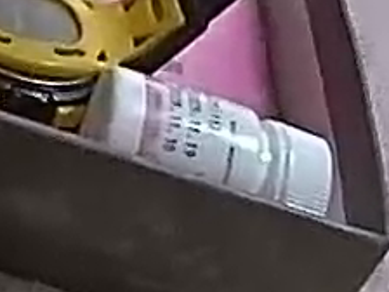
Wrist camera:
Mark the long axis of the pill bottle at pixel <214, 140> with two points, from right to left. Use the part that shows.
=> <337, 182> and <89, 101>
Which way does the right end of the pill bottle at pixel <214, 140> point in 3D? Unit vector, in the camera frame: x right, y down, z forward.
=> x=0.91, y=0.27, z=0.31
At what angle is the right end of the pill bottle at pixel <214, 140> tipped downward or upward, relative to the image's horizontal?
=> Downward by 18 degrees.
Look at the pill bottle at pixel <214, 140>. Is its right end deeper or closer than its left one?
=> Deeper.
